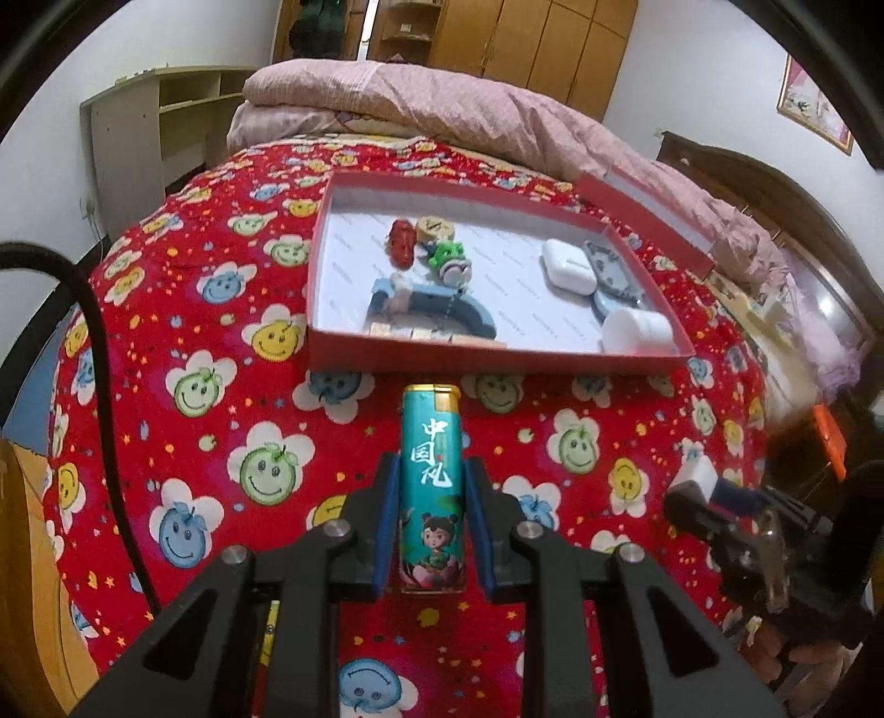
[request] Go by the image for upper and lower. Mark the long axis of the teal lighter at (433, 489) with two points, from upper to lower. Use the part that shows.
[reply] (437, 384) and (428, 593)
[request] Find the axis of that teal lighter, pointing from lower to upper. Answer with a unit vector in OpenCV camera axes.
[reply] x=0.02, y=-0.83, z=0.56
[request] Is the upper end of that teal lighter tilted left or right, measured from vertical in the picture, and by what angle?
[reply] Right by 2°
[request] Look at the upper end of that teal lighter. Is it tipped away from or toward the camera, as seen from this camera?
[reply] Away
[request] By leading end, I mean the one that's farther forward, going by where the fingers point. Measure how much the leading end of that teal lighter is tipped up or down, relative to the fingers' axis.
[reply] Up by 44°
